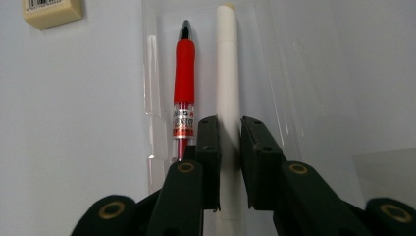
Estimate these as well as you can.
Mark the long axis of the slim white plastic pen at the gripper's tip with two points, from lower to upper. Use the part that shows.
column 232, row 235 and column 226, row 4
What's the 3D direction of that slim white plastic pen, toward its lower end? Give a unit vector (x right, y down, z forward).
x=0.00, y=0.97, z=-0.26
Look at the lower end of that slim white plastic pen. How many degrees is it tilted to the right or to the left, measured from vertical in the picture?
1° to the right
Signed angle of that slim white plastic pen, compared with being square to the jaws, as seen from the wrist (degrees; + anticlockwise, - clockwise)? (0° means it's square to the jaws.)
0
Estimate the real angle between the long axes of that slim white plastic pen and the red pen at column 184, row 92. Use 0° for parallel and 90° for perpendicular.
2°
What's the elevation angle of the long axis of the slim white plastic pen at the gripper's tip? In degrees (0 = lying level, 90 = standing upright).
2°
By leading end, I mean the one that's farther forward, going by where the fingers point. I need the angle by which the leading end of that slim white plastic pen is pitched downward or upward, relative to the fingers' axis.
57° upward
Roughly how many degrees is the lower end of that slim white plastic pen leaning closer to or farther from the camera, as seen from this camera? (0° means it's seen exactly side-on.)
19° closer to the camera
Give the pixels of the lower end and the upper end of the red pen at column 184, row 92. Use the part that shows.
column 182, row 159 and column 186, row 20
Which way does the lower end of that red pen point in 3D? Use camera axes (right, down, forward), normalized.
x=0.00, y=0.97, z=-0.23
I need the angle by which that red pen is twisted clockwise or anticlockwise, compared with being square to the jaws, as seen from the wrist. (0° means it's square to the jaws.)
0°
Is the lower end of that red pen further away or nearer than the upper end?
Nearer
